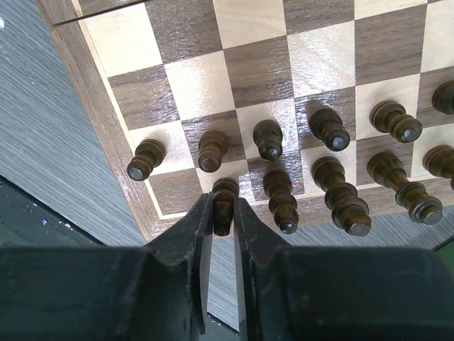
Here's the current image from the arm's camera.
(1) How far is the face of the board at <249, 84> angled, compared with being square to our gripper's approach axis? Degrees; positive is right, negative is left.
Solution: -3
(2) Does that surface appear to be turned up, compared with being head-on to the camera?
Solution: no
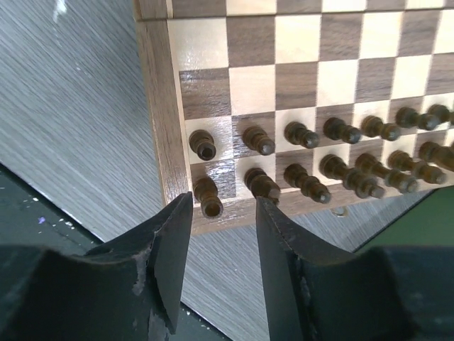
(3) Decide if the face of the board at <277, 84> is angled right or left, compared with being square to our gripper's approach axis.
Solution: right
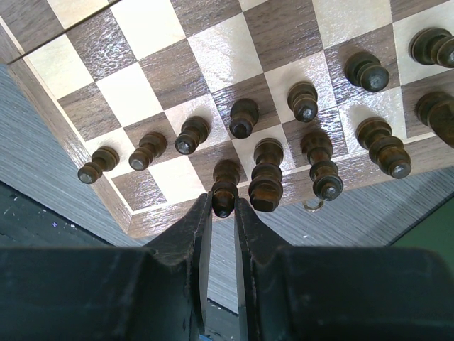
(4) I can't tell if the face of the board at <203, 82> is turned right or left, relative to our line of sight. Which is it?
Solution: left
